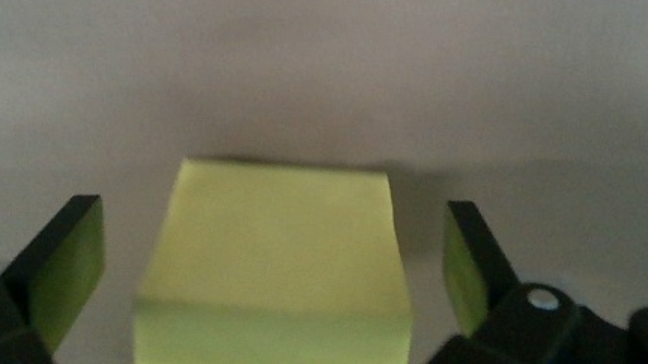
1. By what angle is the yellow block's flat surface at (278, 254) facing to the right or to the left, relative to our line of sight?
Right by 5°
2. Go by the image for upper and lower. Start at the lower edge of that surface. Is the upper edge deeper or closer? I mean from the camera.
Deeper
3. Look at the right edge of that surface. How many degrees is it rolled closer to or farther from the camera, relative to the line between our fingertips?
Farther by 6°
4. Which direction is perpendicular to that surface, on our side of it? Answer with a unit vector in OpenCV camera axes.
x=0.09, y=-0.80, z=-0.60
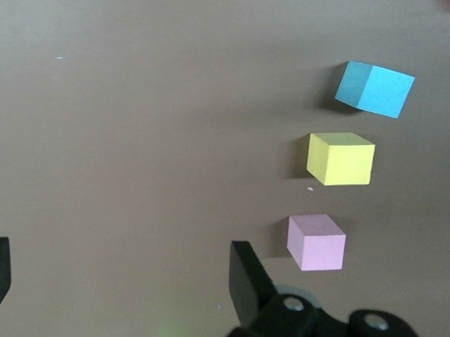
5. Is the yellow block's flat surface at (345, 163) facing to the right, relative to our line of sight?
Yes
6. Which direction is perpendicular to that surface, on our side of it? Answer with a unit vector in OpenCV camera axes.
x=0.14, y=0.32, z=-0.94
